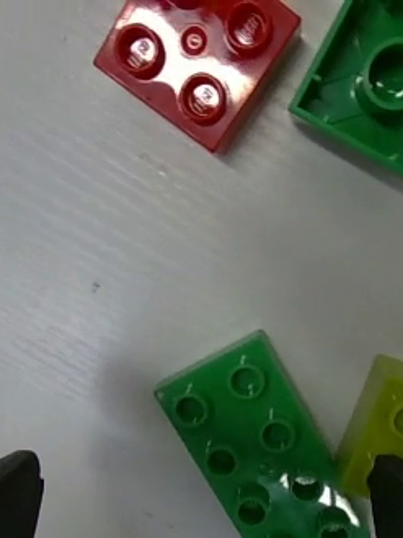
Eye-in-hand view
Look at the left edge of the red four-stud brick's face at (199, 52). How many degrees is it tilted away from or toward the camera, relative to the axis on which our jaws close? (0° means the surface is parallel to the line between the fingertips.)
5 deg away from the camera

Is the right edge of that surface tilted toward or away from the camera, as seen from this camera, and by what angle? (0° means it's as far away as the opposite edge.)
8 deg toward the camera

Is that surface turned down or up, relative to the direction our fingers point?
up

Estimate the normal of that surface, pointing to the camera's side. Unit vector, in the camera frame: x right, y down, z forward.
[-0.13, 0.17, -0.98]

